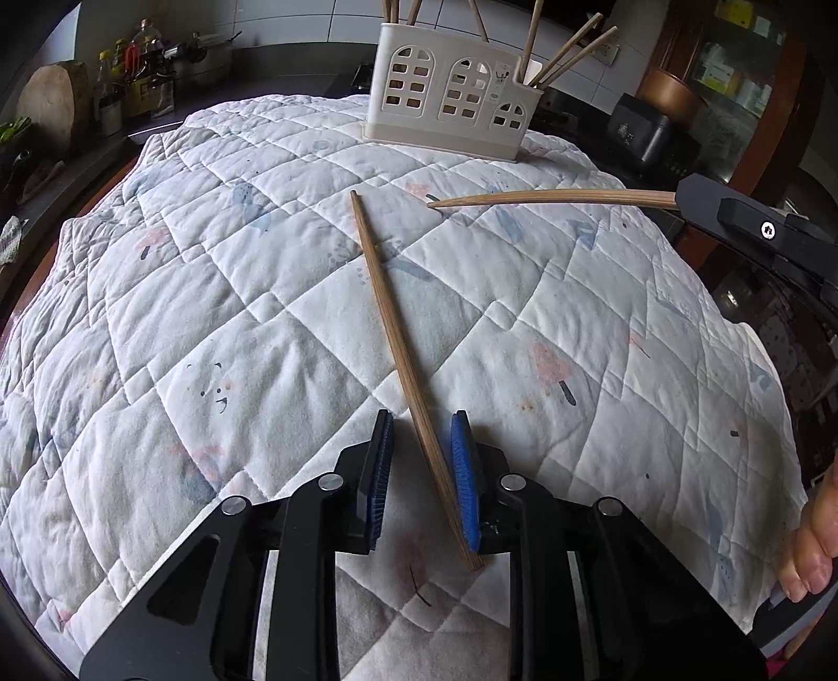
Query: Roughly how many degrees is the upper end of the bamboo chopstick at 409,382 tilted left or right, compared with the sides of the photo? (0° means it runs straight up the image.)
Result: left by 18°
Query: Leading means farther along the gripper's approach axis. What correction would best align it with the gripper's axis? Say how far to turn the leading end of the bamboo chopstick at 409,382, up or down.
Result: turn it down by 42°
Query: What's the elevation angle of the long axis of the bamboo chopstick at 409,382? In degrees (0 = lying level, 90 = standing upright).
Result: 1°
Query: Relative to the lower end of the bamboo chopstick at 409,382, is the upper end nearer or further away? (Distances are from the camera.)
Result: further away
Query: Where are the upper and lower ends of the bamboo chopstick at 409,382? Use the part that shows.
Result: 352,190 and 473,570
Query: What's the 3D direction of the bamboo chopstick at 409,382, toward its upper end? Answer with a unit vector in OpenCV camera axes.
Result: x=-0.29, y=-0.81, z=0.51
